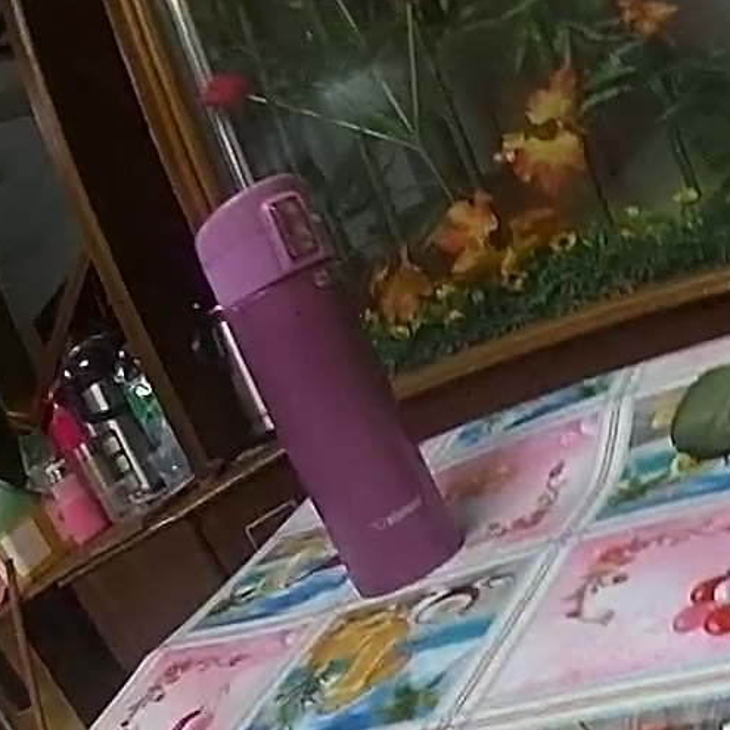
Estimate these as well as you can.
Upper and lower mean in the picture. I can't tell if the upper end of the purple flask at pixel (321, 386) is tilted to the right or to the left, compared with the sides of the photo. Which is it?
To the left

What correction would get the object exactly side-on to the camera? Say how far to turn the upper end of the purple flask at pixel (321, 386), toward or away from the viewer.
Turn it 7 deg away from the viewer

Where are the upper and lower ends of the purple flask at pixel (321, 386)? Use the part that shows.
(239, 192) and (414, 581)

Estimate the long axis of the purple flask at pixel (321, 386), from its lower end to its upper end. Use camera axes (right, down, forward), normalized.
(-0.42, -0.90, -0.11)

